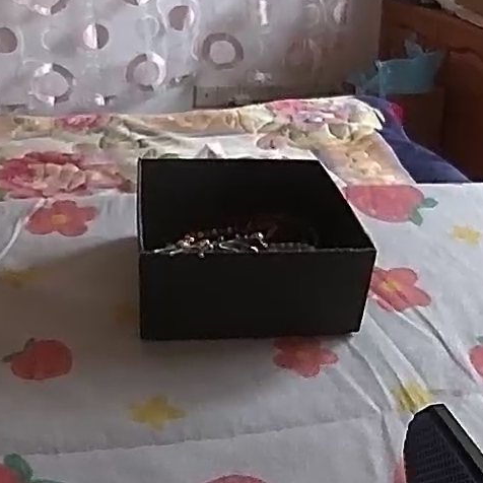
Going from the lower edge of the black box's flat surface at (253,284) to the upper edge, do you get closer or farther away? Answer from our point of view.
Closer
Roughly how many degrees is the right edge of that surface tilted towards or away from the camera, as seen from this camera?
Away from the camera by 11°
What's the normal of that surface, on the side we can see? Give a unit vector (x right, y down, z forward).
(0.15, 0.50, -0.85)
